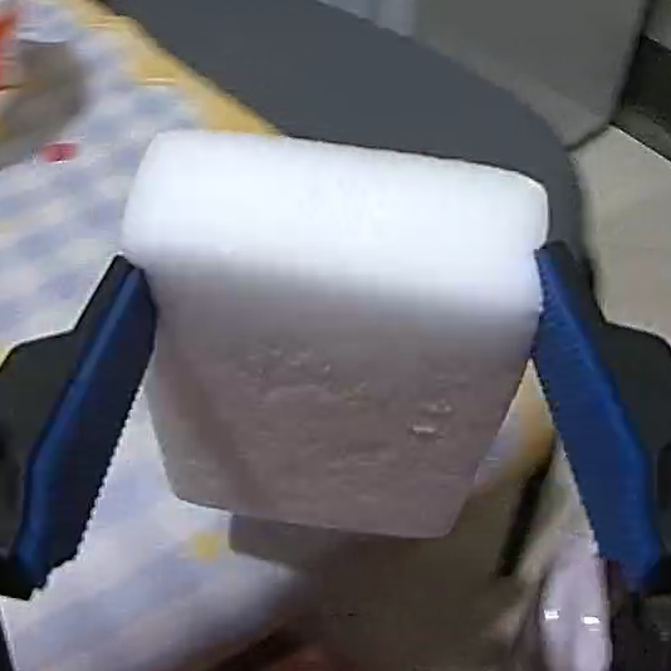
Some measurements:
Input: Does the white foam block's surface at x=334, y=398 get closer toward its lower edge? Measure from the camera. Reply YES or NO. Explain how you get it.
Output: Normal (right, down, forward): [-0.11, 0.81, -0.58]
Result: NO
